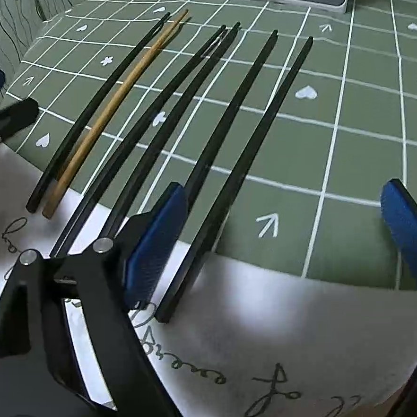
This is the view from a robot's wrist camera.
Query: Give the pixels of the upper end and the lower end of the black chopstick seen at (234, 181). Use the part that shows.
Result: (312, 37) and (160, 322)
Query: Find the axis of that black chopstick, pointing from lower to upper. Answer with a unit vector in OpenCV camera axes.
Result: [0.46, -0.84, 0.27]
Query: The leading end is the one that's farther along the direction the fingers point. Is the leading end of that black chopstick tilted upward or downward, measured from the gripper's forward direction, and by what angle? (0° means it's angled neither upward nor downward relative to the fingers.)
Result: 33° upward
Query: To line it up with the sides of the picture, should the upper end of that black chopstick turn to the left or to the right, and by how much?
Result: turn it 28° to the left
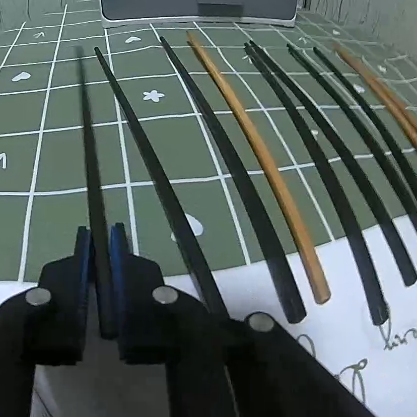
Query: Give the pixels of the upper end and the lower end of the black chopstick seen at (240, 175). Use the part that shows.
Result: (160, 37) and (298, 322)
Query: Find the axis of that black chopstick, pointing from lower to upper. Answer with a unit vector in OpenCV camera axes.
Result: [-0.30, -0.81, 0.51]
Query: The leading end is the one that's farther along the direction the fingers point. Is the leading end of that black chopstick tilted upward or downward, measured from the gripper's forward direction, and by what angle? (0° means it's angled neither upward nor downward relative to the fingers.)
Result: 31° upward
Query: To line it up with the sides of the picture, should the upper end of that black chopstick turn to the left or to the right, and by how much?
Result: turn it 26° to the right
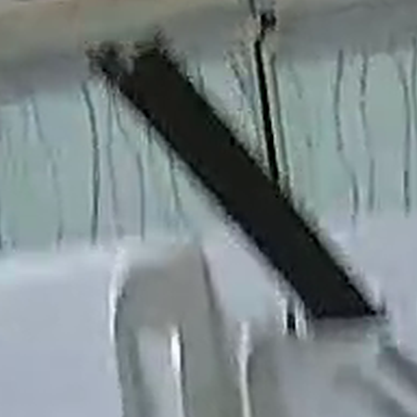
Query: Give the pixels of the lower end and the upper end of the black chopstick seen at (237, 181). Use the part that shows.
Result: (358, 331) and (112, 37)
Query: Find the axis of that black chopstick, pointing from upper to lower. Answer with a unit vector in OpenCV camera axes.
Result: [0.60, 0.74, 0.29]
